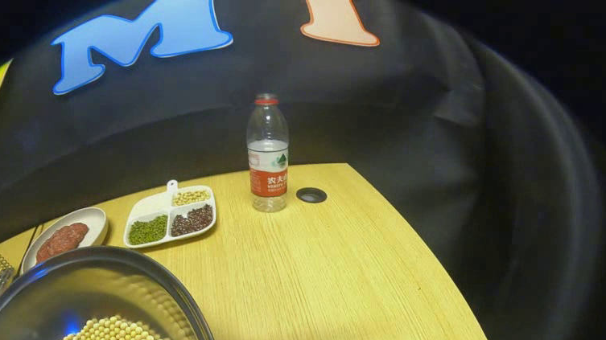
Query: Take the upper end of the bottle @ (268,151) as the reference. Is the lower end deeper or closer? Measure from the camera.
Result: Deeper
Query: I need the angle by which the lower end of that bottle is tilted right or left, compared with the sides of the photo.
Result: 2° right
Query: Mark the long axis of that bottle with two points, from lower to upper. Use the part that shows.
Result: (269,211) and (266,93)
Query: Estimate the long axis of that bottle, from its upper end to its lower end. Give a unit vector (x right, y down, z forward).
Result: x=-0.05, y=0.97, z=0.23
